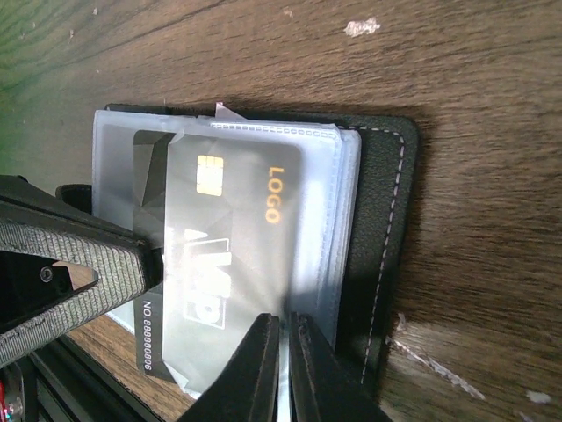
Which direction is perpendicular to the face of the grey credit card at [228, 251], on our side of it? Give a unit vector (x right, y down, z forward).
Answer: (-0.47, 0.13, -0.87)
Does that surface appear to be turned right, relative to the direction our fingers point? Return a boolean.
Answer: False
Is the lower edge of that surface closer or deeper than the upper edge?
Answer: Deeper
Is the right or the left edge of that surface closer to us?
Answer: Right
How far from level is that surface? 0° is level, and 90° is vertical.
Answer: 12°
